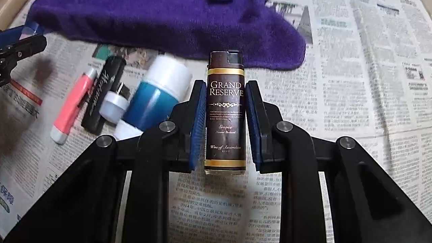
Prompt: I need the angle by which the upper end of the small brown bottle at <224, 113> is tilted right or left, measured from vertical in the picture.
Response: left by 1 degree

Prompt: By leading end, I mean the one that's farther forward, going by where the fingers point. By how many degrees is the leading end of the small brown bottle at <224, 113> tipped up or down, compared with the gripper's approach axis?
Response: up by 41 degrees

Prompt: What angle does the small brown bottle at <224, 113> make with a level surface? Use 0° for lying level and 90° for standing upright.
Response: 5 degrees

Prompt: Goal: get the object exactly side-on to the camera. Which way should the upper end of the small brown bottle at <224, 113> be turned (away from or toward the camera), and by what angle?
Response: turn it toward the camera by 14 degrees

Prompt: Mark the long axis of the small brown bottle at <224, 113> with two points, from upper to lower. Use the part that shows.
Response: <223, 50> and <225, 174>

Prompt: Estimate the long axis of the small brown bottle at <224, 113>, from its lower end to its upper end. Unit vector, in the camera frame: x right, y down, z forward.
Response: [-0.01, -0.98, 0.17]

